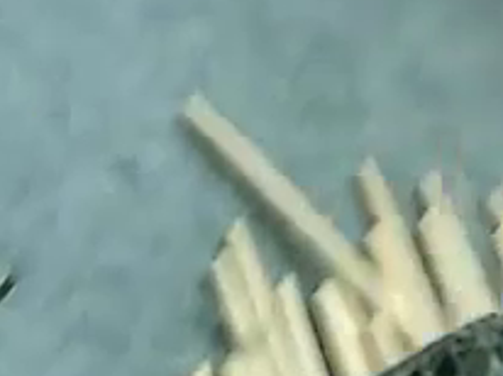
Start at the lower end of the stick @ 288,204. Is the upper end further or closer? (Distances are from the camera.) Further.
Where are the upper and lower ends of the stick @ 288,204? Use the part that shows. 188,101 and 383,304
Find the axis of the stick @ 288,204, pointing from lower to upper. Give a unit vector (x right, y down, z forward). [-0.58, -0.65, 0.49]
